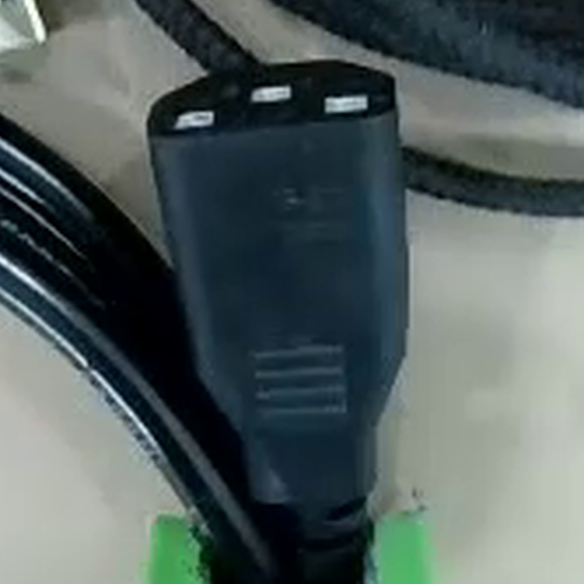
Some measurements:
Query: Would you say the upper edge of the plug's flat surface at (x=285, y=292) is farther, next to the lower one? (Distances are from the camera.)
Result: Nope.
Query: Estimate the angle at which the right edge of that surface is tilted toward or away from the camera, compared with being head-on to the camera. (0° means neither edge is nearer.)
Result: Toward by 1°.
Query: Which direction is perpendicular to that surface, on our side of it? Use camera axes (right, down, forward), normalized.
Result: x=-0.01, y=0.47, z=-0.88
